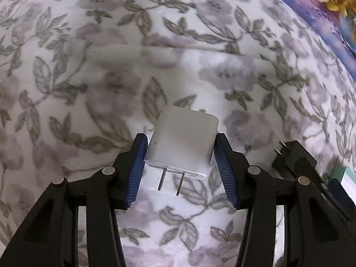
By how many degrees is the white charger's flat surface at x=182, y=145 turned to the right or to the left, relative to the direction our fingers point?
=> right by 5 deg
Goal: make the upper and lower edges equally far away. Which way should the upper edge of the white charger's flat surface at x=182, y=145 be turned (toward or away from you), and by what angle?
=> turn it toward me by 8 deg
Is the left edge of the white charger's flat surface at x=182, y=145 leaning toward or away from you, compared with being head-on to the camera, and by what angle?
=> toward by 6 deg
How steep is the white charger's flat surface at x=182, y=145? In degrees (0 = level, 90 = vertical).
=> 10 deg
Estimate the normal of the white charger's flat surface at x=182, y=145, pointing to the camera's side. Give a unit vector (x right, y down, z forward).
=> (0.07, -0.21, -0.97)
